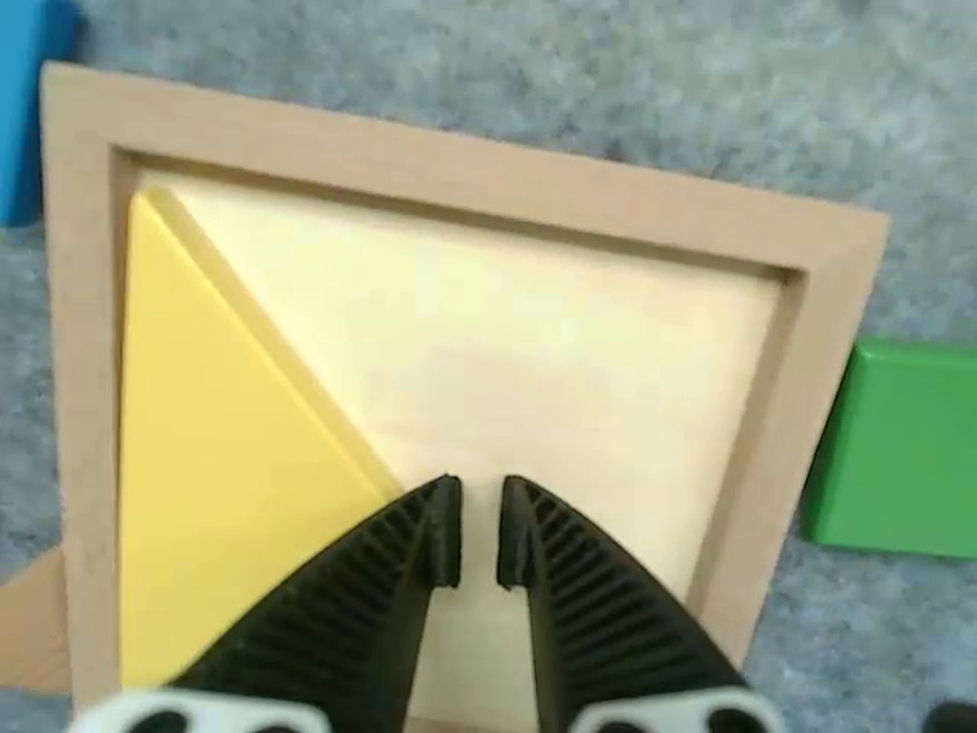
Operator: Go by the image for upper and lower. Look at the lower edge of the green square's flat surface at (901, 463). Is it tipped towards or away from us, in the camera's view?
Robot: Away.
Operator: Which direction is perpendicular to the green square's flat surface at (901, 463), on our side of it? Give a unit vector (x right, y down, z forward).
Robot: (-0.07, 0.32, -0.94)
